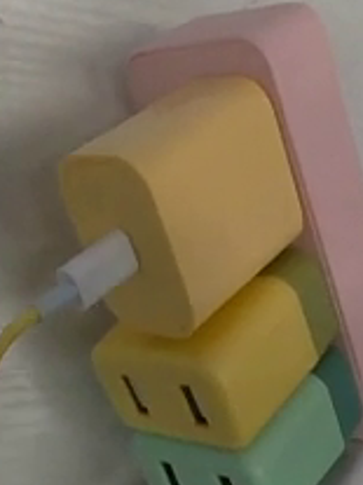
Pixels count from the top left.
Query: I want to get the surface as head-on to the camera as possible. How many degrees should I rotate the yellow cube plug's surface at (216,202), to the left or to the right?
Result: turn it 47° to the left
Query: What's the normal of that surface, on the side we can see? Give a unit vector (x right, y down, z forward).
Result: [0.70, 0.08, -0.71]
